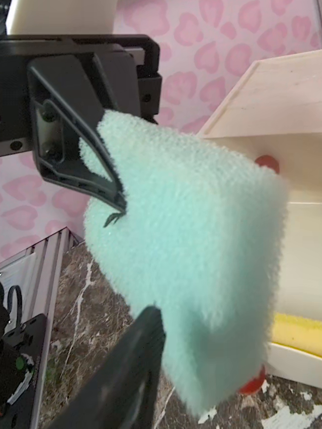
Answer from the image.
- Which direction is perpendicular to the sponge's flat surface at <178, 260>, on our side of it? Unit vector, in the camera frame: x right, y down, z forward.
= x=-0.86, y=0.16, z=-0.49
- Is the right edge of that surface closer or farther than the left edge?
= closer
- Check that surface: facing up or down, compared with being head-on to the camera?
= down
